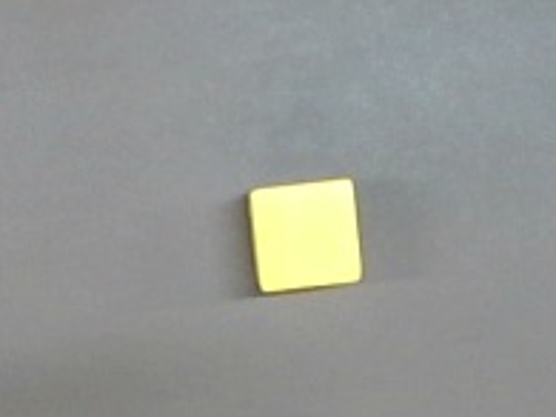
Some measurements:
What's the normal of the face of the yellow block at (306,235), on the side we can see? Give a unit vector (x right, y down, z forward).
[-0.02, 0.04, -1.00]
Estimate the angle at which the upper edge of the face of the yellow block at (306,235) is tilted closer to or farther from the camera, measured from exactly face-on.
Closer to the camera by 4°.
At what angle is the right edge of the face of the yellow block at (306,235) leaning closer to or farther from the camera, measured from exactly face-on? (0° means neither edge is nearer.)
0°.
